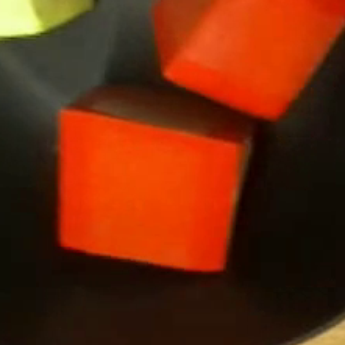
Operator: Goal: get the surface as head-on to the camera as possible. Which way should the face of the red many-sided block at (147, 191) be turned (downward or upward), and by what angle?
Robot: Turn it 38° up
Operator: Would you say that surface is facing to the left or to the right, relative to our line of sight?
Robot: Left
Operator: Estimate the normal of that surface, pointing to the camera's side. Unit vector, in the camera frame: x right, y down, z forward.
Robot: x=-0.24, y=0.58, z=-0.78
